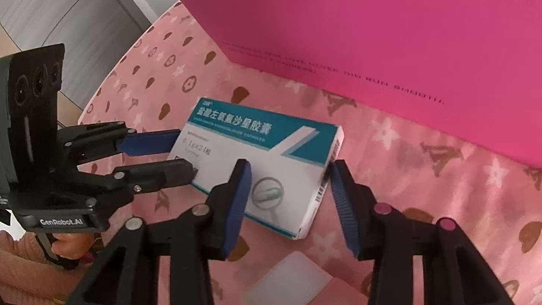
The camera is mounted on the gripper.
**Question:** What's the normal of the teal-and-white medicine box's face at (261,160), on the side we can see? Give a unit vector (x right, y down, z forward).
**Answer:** [-0.42, -0.27, -0.86]

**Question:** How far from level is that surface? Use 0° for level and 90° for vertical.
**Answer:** 7 deg

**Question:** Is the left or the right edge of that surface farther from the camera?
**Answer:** The left edge

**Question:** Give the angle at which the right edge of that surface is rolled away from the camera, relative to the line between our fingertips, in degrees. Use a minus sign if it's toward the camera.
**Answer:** -21

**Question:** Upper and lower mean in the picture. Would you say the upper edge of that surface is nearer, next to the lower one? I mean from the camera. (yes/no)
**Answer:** No

